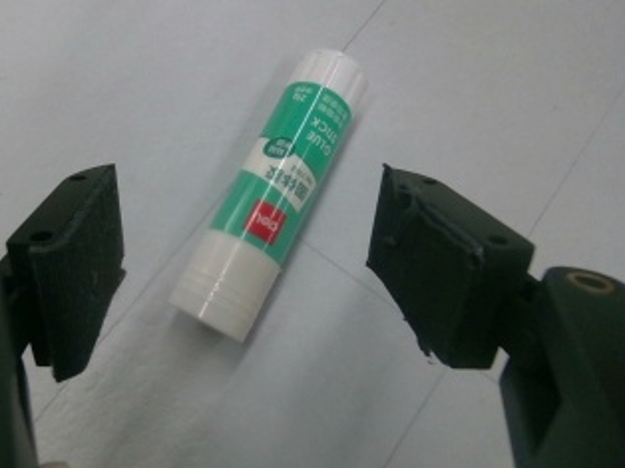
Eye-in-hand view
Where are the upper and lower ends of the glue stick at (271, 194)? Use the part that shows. (345, 54) and (203, 321)
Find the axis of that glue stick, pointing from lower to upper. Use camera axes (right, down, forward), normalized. [0.41, -0.85, 0.32]
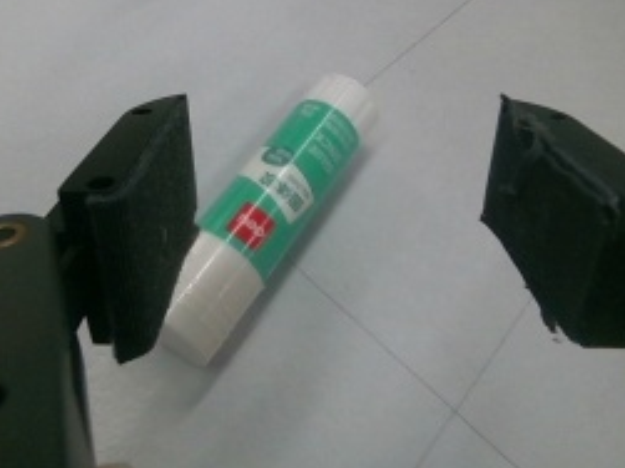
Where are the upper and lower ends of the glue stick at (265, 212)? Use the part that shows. (356, 81) and (171, 349)
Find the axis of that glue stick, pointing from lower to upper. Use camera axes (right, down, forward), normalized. [0.48, -0.76, 0.44]
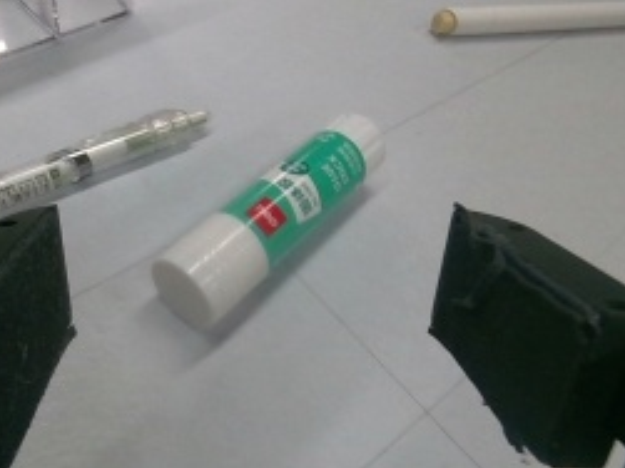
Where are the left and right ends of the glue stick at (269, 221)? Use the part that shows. (171, 309) and (376, 126)
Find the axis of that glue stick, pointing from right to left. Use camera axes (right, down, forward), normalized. [-0.57, 0.55, -0.61]
